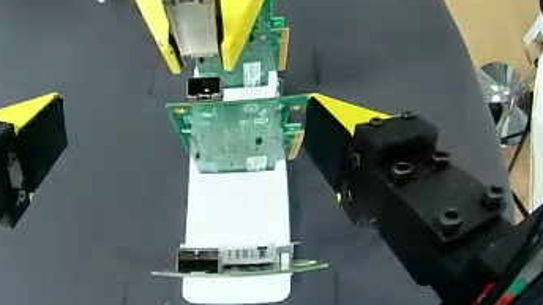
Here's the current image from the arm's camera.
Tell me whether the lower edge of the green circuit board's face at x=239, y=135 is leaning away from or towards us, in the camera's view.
Away
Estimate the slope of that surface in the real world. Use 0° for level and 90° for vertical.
89°
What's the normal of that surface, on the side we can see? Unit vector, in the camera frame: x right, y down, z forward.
(0.10, 0.94, -0.32)
